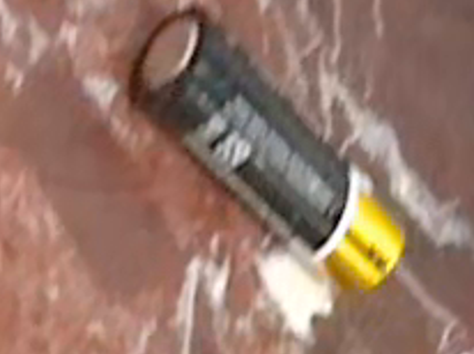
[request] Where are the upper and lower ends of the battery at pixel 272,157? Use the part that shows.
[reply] 151,36 and 389,274
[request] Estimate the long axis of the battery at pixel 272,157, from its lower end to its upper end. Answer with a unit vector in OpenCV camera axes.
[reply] x=-0.63, y=-0.54, z=-0.55
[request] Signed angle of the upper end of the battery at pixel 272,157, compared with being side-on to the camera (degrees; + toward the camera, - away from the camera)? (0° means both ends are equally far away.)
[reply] 34
